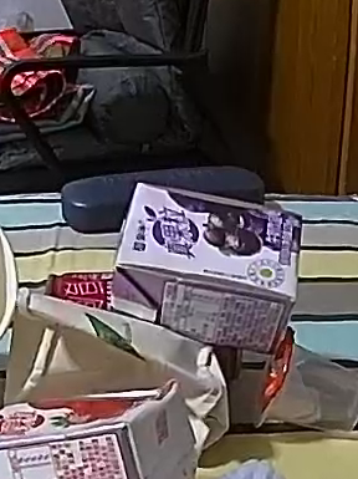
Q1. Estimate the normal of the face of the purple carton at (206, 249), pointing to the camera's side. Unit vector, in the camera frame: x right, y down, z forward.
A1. [0.08, -0.67, -0.74]

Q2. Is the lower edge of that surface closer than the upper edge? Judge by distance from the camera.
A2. Yes.

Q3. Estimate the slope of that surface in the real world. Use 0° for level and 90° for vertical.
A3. 27 degrees.

